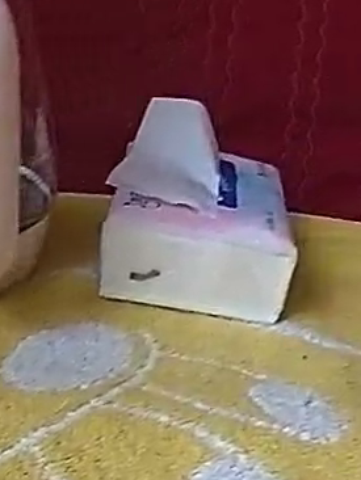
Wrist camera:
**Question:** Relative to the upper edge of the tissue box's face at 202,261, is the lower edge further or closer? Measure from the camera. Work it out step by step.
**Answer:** Normal (right, down, forward): [-0.04, 0.29, -0.96]
Result: further

